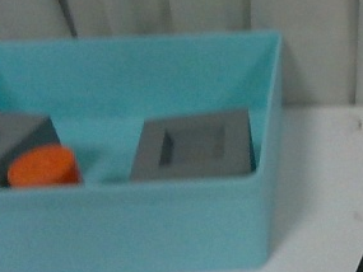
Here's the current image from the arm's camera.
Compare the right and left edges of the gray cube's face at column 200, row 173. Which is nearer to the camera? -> Right.
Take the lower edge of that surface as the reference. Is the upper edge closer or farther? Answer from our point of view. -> Farther.
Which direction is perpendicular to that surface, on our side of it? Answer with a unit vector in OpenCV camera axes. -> x=-0.17, y=-0.80, z=-0.57
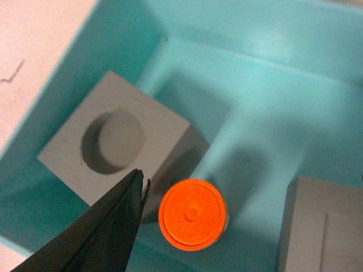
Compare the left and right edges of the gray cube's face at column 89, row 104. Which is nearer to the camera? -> Right.
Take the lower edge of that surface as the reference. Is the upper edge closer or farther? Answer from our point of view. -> Farther.
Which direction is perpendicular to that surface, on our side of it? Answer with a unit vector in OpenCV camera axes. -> x=-0.26, y=-0.26, z=-0.93
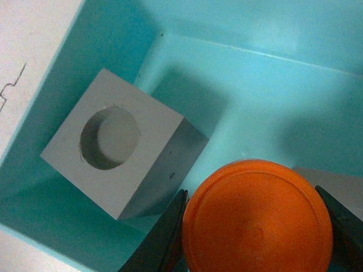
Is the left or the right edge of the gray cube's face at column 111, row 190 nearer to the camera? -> Right.
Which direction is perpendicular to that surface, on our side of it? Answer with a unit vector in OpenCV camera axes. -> x=-0.32, y=-0.25, z=-0.92
